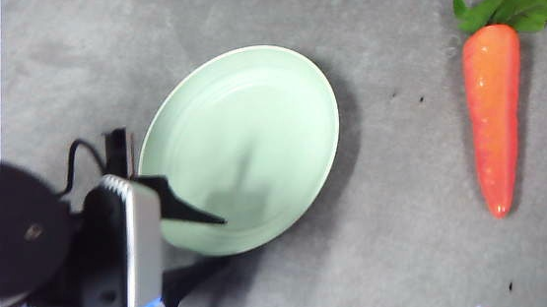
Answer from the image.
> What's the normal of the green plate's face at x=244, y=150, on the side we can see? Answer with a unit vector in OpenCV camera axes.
x=-0.45, y=-0.42, z=-0.79
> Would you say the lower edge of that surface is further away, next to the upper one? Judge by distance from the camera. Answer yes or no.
no
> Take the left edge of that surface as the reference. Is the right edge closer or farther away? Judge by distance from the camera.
closer
